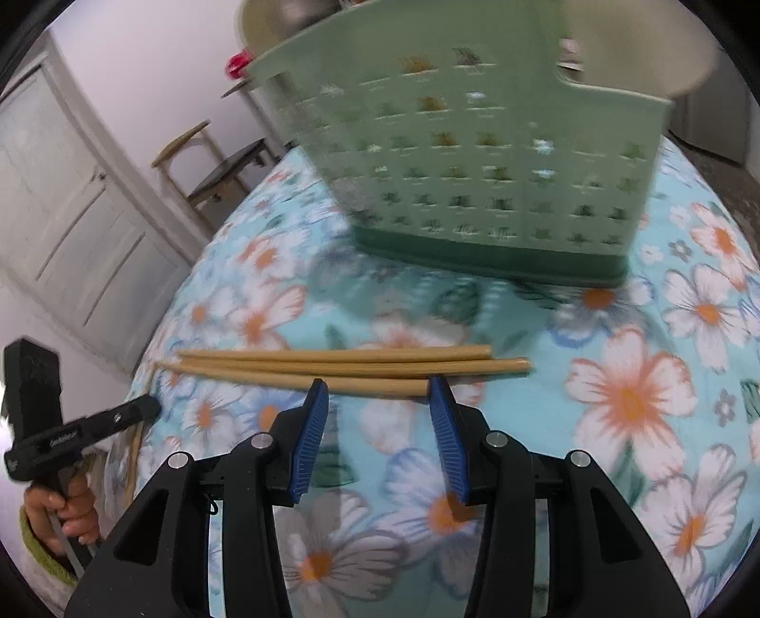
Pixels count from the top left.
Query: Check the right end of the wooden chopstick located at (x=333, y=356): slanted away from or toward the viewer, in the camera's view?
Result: Toward
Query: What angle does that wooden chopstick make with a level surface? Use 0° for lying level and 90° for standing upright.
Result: 1 degree
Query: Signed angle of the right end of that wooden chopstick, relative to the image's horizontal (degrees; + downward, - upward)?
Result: 0
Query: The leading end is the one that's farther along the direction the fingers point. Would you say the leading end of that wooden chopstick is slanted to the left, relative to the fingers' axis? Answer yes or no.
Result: Yes
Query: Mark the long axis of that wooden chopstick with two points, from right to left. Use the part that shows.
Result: (x=491, y=351) and (x=177, y=352)
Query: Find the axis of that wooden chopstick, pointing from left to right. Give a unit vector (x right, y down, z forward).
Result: (0.93, -0.08, -0.35)
